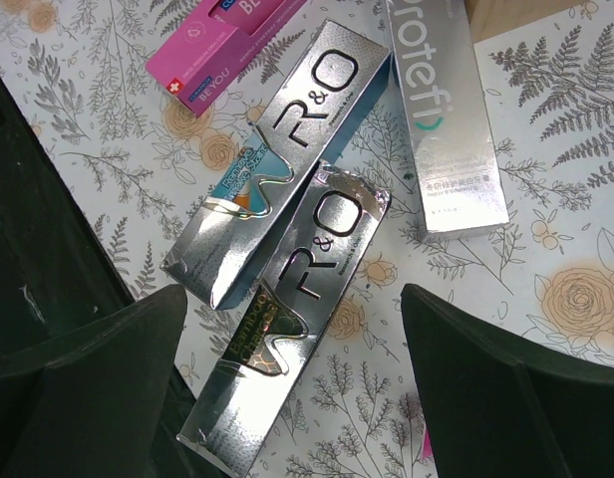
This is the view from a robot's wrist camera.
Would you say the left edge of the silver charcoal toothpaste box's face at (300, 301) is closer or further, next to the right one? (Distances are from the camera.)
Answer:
Further
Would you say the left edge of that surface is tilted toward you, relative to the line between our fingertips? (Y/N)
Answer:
N
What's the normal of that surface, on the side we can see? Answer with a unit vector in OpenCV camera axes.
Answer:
(-0.17, -0.13, -0.98)
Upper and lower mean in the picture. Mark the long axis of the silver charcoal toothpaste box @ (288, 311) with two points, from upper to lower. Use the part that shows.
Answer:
(356, 175) and (211, 465)
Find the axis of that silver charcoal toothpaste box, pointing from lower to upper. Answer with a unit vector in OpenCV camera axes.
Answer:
(0.45, -0.89, 0.04)
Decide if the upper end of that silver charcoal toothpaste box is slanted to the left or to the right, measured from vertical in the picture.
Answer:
To the right
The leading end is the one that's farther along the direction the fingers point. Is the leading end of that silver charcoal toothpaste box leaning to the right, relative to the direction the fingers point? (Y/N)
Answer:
Y
